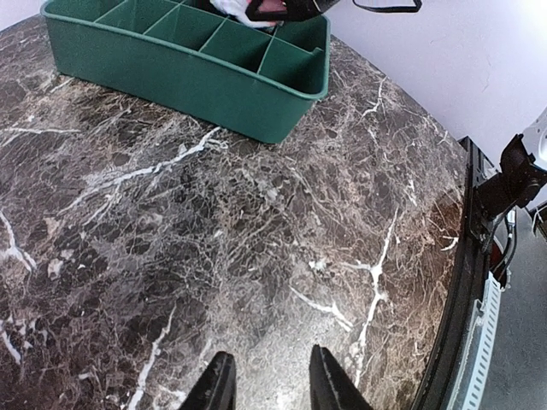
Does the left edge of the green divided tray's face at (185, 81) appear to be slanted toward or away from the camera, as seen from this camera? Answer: Away
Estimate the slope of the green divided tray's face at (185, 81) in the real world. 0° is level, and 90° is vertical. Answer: 84°
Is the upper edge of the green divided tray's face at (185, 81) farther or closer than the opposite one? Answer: Closer
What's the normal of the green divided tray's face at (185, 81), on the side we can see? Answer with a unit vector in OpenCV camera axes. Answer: (-0.21, 0.87, -0.45)
